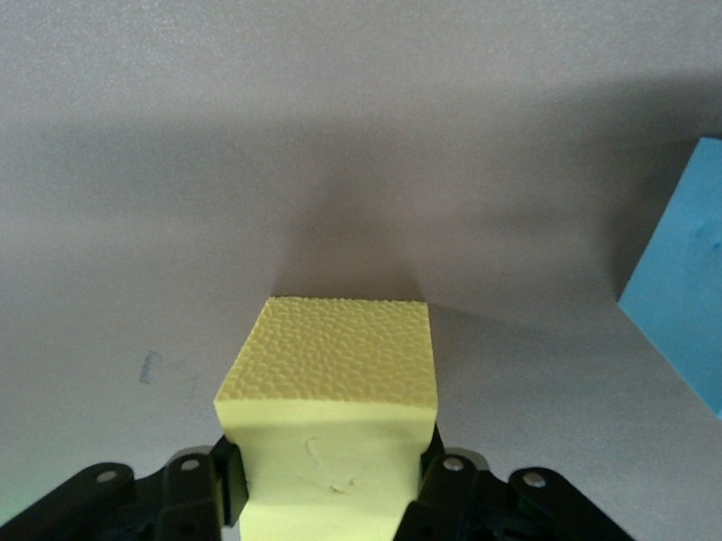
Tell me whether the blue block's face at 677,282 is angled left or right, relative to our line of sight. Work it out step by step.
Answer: Normal (right, down, forward): x=-0.97, y=-0.23, z=0.05
Result: Left.
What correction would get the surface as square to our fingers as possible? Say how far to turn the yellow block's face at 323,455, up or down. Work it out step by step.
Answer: Normal (right, down, forward): x=-0.06, y=0.40, z=-0.91
Fingers: x=0.01, y=-0.08, z=1.00
Result: Turn it 19° up.
